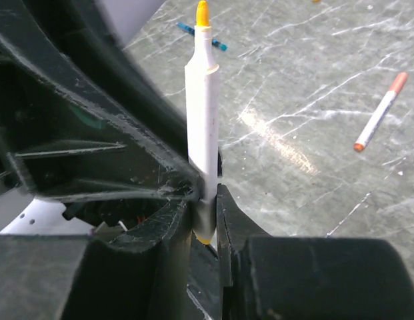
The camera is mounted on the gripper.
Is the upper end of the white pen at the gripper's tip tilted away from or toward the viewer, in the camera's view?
toward
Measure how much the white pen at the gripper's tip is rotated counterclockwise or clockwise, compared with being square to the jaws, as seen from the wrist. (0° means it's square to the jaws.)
1 degree CCW
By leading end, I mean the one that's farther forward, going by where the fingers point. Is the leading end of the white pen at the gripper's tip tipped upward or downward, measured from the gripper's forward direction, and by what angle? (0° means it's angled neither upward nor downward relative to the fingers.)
72 degrees up
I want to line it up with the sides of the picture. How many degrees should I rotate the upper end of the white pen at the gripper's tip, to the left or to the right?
turn it 3 degrees right
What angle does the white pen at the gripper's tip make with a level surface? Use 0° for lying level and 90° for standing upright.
43 degrees
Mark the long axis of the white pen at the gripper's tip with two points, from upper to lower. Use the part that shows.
(198, 1) and (209, 244)
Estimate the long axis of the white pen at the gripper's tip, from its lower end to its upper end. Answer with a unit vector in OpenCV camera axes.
(-0.04, -0.84, -0.54)
